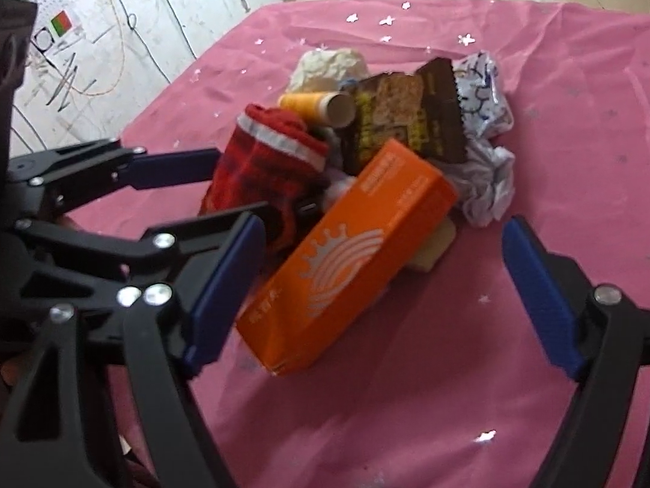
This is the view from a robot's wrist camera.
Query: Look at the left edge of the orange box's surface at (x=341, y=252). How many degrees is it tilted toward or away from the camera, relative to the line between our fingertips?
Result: away by 22°
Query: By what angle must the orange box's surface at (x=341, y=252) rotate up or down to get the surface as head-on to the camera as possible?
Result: turn it down by 10°
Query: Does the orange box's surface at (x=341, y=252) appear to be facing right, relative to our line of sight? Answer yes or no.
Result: no
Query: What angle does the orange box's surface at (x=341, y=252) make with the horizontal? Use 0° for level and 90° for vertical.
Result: 20°
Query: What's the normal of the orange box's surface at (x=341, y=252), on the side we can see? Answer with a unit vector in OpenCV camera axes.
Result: (-0.50, -0.17, -0.85)
